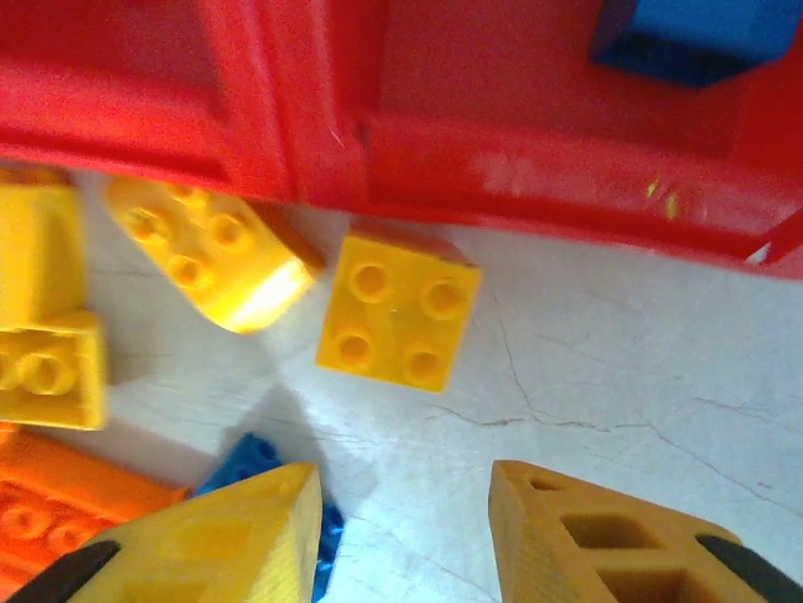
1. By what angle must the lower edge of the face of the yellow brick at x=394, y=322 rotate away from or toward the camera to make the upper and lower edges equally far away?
turn it toward the camera by 15 deg
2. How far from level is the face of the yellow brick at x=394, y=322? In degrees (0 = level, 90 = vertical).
3 deg
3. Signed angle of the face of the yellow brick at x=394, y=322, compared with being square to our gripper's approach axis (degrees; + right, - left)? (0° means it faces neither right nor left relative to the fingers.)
-2
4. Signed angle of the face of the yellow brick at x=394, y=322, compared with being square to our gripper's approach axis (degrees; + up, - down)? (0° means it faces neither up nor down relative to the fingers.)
13
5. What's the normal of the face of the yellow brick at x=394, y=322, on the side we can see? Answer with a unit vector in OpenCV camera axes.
[-0.03, 0.22, -0.98]
